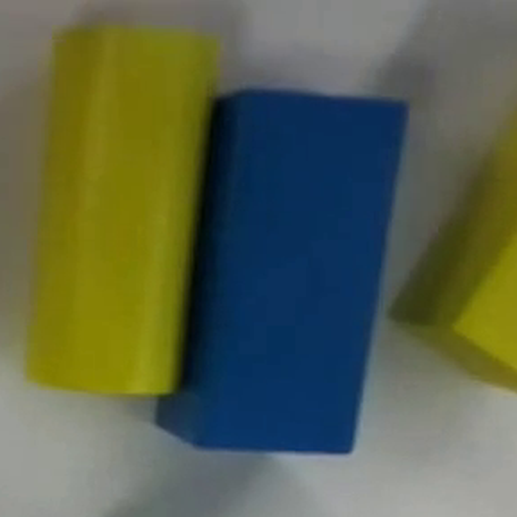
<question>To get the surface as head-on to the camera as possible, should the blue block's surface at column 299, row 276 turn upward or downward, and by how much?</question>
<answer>Turn it upward by 4°.</answer>
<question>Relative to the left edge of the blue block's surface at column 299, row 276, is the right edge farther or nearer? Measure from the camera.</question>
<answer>Farther.</answer>
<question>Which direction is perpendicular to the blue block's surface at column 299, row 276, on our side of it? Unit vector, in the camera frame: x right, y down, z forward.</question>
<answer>(0.28, 0.05, -0.96)</answer>
